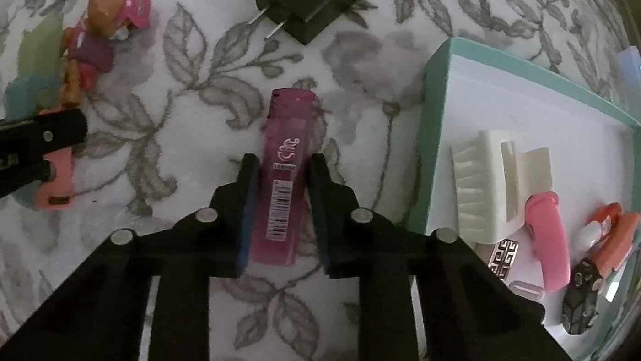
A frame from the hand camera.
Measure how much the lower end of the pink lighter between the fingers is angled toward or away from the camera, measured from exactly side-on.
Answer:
Toward by 5 deg.
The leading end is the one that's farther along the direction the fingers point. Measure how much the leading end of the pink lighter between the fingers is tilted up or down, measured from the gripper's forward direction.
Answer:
Up by 52 deg.
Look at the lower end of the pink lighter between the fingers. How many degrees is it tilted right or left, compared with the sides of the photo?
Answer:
Left by 5 deg.
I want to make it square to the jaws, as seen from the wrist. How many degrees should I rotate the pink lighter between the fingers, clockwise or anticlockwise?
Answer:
Turn it anticlockwise by 6 deg.
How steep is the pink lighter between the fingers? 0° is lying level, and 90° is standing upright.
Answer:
3 deg.
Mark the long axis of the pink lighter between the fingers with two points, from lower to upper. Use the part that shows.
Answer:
(275, 266) and (290, 88)
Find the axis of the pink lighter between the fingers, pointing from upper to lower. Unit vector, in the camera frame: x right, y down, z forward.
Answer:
x=-0.05, y=1.00, z=-0.08
